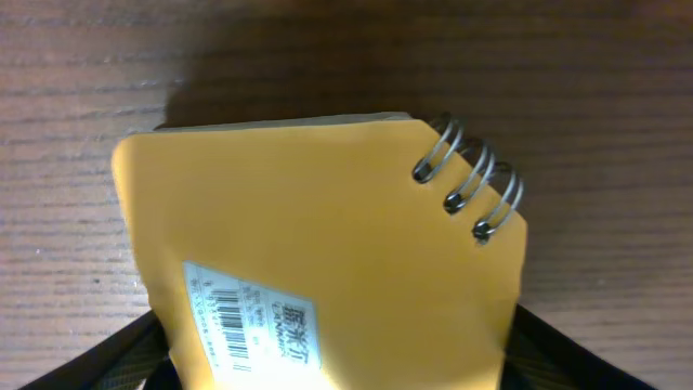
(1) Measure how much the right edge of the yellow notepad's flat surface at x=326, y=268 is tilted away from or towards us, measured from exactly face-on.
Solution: 3 degrees towards
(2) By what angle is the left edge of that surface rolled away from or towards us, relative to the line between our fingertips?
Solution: 0 degrees
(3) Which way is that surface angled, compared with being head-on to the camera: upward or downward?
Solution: down
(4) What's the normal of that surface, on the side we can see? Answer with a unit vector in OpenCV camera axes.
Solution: x=0.00, y=0.20, z=-0.98
